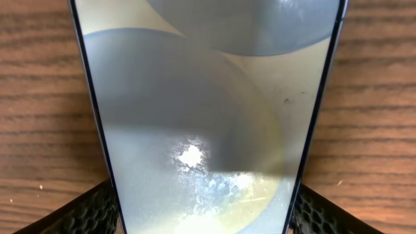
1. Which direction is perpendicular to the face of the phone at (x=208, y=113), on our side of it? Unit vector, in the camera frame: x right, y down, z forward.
x=-0.03, y=0.40, z=-0.92
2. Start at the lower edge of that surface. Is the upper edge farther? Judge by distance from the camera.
no
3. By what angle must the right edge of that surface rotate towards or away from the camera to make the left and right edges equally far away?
turn it away from the camera by 2°
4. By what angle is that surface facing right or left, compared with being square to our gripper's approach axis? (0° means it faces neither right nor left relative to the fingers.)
left by 1°
